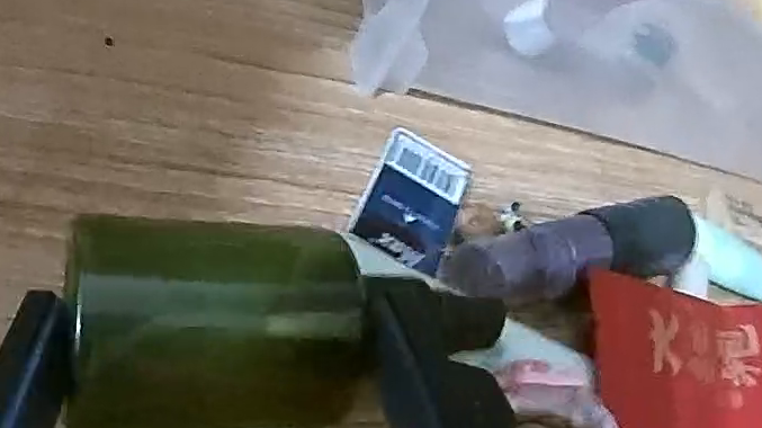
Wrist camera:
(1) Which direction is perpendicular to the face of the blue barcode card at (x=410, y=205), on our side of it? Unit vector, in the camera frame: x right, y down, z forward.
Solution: [0.39, -0.59, -0.71]
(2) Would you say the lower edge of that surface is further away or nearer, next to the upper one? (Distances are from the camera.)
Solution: Nearer
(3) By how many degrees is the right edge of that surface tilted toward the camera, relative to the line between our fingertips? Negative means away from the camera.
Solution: -12
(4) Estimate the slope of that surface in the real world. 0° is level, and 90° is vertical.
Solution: 3 degrees
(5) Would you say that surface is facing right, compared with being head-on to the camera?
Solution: Yes
